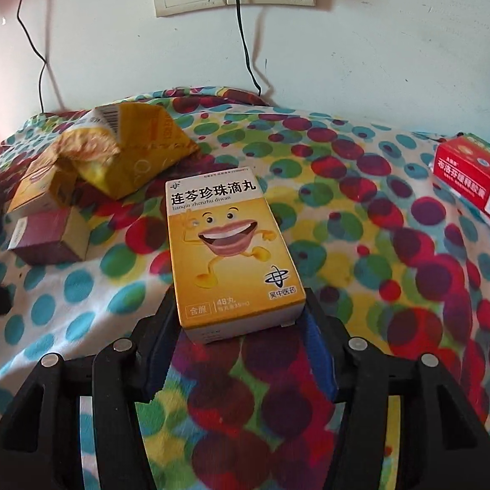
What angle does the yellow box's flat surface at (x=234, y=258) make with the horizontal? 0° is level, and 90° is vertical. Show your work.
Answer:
Normal (right, down, forward): (0.00, -0.54, -0.84)
Up: (-0.07, -0.56, -0.82)
Result: 4 deg
